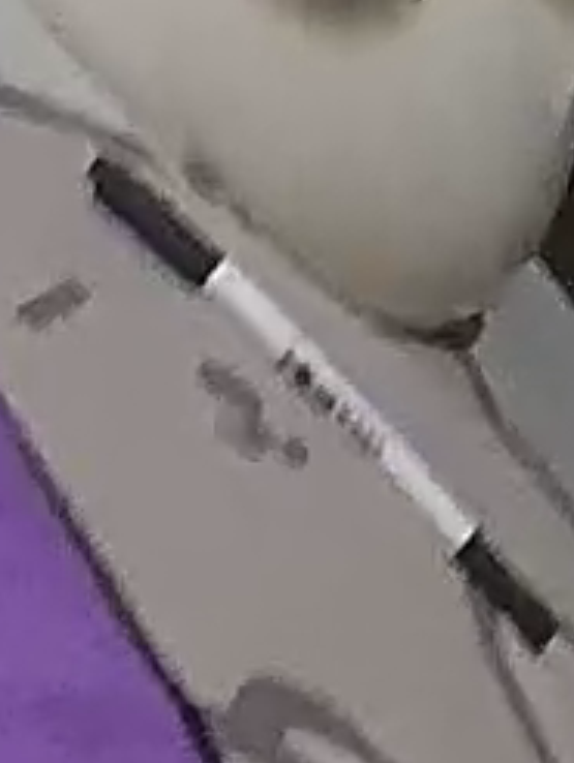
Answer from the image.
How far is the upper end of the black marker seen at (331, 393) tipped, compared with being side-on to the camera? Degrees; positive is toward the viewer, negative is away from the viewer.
5
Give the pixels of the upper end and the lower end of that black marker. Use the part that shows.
(95, 159) and (552, 641)
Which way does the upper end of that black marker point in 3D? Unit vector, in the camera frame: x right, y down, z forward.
x=-0.72, y=-0.69, z=-0.06
